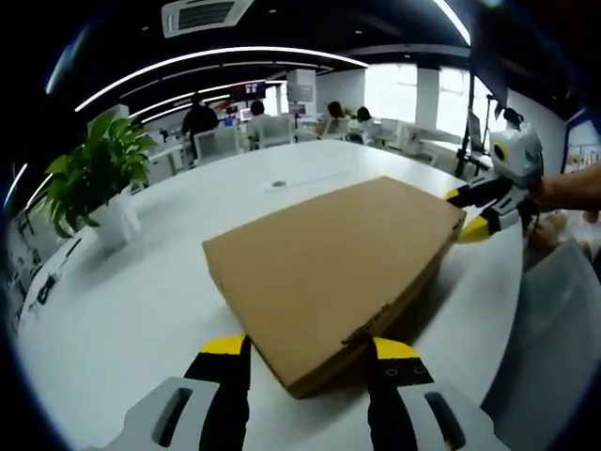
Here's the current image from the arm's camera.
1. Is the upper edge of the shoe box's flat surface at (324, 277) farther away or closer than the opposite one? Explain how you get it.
Normal (right, down, forward): (-0.06, -0.84, -0.54)
Result: Farther away.
